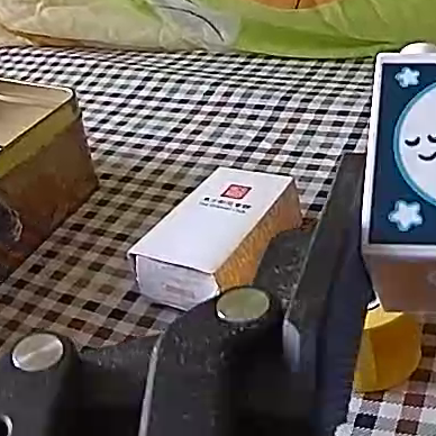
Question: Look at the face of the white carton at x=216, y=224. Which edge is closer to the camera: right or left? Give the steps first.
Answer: Normal (right, down, forward): (-0.15, -0.83, -0.54)
Result: the right edge

